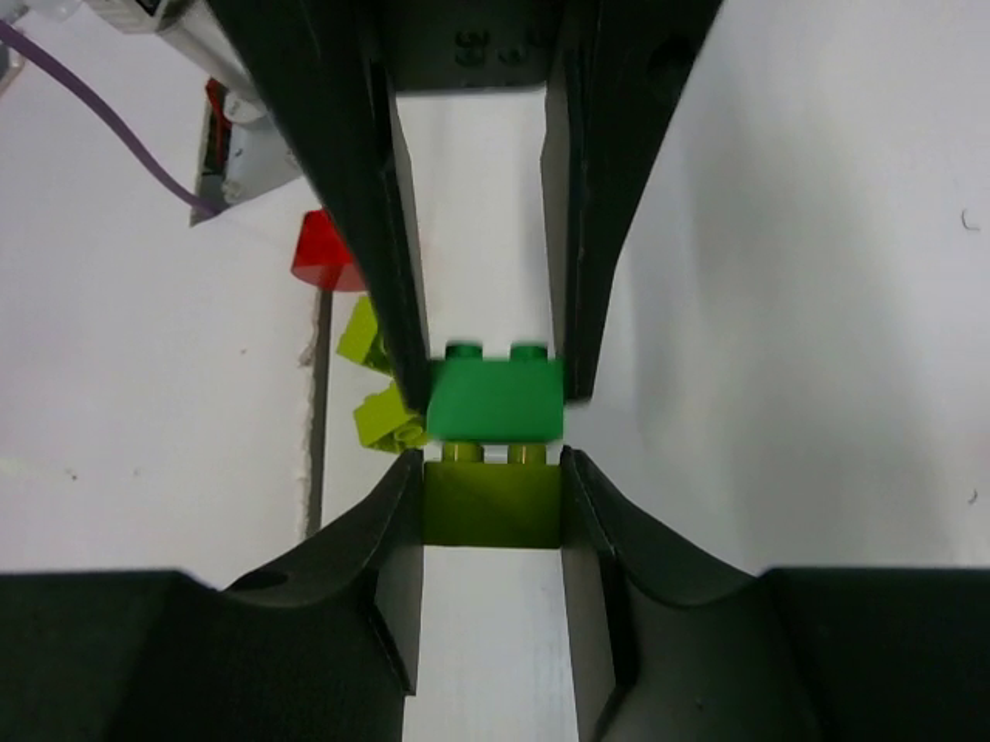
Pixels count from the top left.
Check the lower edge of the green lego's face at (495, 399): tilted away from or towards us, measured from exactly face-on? Towards.
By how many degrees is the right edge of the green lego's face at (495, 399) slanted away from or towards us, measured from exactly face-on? Towards by 2 degrees.
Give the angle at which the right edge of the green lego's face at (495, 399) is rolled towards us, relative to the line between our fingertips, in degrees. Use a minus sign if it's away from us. 1
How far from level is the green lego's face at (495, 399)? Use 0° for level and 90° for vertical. 27 degrees.
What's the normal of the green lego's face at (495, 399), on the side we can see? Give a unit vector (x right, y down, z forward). x=-0.04, y=-0.20, z=-0.98
